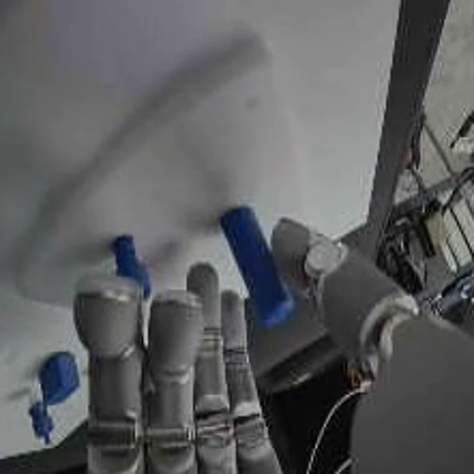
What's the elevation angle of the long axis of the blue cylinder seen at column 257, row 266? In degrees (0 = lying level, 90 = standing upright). 87°
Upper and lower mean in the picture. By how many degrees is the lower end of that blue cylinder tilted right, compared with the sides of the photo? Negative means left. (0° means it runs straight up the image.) 24
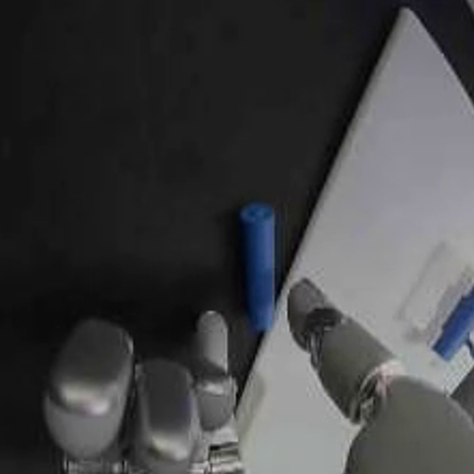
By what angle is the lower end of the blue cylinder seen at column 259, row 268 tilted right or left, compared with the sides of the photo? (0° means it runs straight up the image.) 1° right
